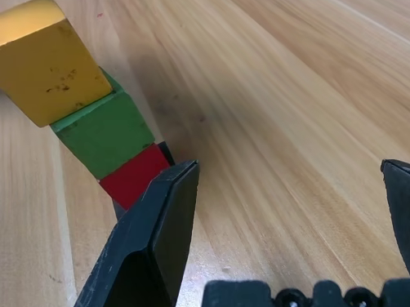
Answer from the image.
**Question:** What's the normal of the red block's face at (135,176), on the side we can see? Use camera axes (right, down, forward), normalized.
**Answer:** x=0.53, y=0.55, z=-0.65

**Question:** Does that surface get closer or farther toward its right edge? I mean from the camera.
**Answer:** farther

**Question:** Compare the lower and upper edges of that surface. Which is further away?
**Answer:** the lower edge

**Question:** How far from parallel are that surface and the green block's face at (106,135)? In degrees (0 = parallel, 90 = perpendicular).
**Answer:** 4 deg

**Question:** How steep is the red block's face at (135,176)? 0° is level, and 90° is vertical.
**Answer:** 89 deg

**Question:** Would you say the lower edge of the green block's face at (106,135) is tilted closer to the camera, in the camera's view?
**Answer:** no

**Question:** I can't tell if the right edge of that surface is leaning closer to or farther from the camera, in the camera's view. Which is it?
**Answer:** farther from the camera

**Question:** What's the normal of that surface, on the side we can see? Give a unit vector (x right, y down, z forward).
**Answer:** x=0.55, y=0.48, z=-0.68

